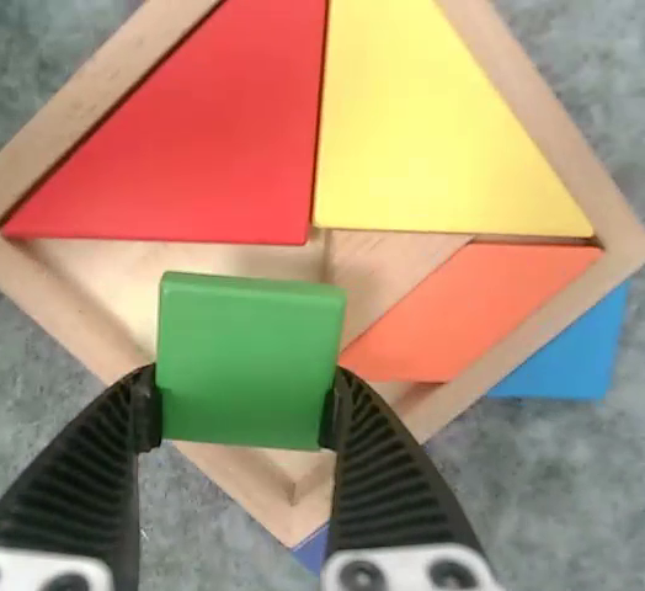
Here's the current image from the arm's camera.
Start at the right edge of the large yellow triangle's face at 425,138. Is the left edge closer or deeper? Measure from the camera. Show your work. Normal (right, down, forward): [0.19, 0.26, -0.95]
Result: closer
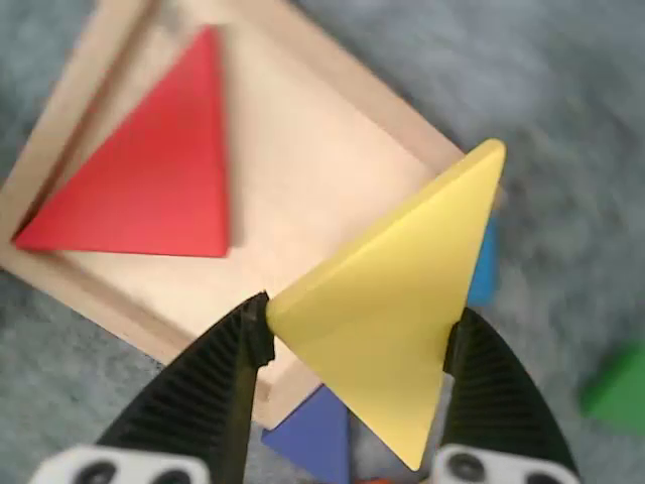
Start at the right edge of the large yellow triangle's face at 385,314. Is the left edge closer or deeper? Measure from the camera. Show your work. Normal (right, down, forward): [0.17, 0.42, -0.89]
Result: closer
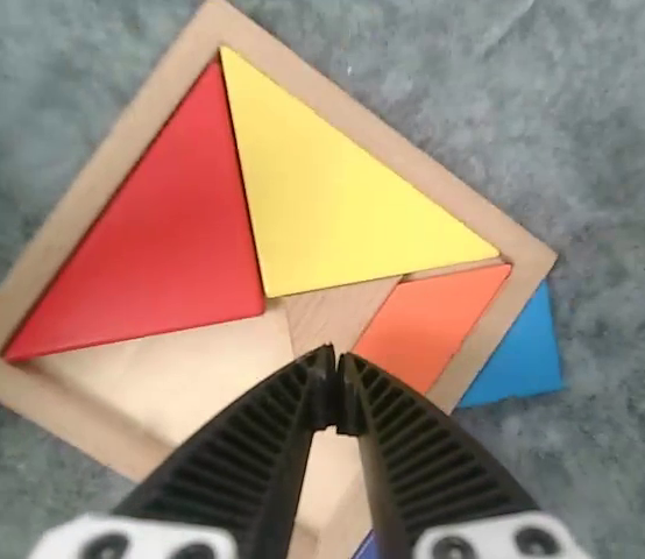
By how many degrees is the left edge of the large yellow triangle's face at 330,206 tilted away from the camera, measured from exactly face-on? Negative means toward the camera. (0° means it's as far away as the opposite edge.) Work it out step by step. Normal (right, down, forward): [0.03, 0.05, -1.00]
Result: -3
